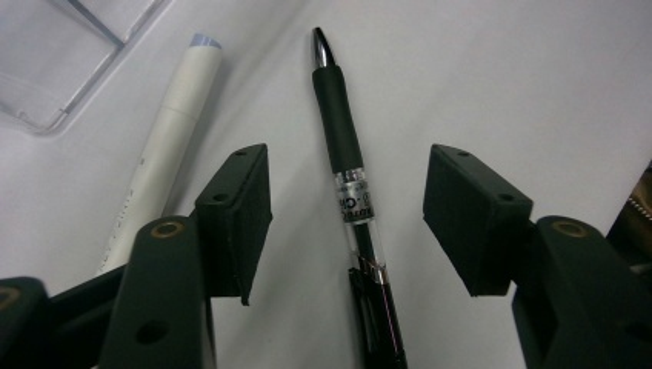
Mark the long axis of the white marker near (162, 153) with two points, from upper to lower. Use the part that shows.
(211, 38) and (112, 275)

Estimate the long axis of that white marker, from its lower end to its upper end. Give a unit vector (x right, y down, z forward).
(0.36, -0.93, 0.06)

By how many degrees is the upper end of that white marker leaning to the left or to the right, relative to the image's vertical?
to the right by 23 degrees

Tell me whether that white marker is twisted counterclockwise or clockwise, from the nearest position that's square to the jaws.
clockwise

